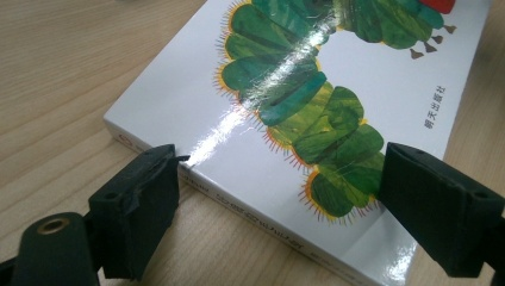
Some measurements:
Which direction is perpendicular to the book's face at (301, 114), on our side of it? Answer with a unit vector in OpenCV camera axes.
[0.14, -0.37, -0.92]
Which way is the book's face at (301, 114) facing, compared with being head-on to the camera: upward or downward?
Upward.
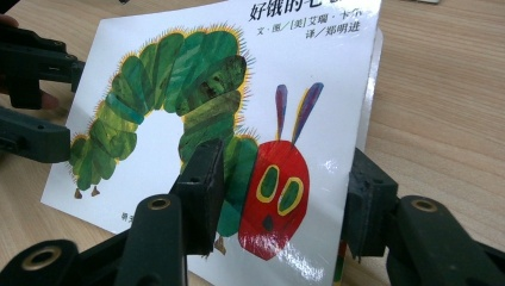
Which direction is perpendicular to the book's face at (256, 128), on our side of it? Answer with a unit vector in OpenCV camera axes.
[-0.46, -0.17, -0.87]
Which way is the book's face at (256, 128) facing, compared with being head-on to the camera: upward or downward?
Upward.
